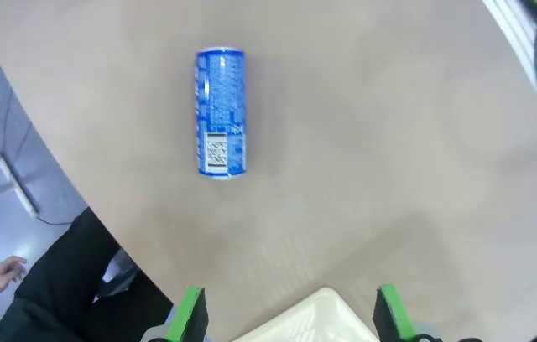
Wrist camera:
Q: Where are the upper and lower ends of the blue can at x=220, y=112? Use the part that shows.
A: x=221, y=47 and x=221, y=178
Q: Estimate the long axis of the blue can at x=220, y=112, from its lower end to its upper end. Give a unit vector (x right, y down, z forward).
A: [0.02, -0.98, -0.20]
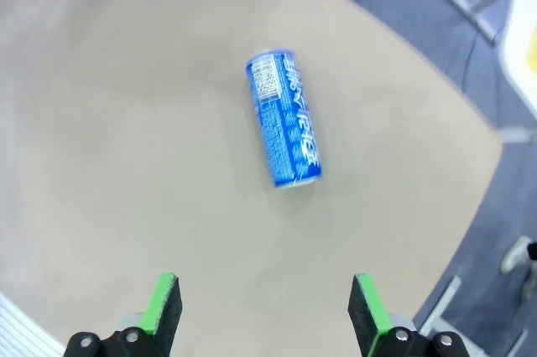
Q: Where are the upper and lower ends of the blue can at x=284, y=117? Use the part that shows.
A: x=265, y=51 and x=301, y=184
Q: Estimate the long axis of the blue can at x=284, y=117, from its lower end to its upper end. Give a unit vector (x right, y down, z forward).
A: [-0.25, -0.97, -0.02]
